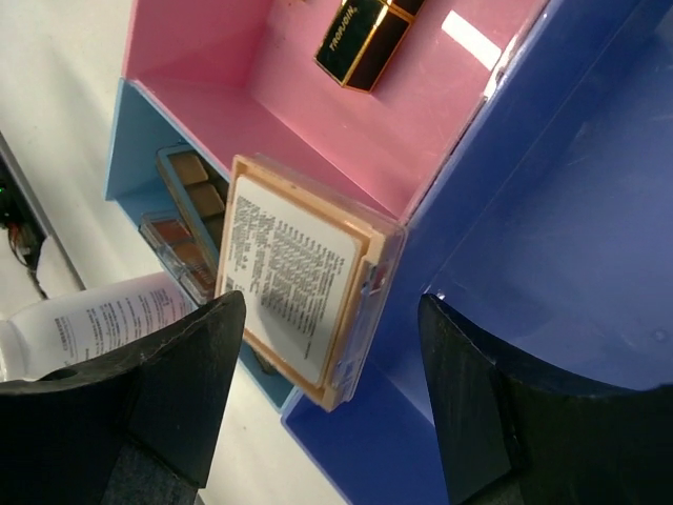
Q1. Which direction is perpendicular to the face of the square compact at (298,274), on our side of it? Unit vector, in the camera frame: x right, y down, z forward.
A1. x=-0.64, y=0.19, z=-0.75

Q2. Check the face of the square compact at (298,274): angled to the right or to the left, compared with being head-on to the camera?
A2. to the left

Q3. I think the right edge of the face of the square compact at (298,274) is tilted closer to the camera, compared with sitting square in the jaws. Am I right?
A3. yep

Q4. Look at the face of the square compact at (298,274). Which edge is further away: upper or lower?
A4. the lower edge

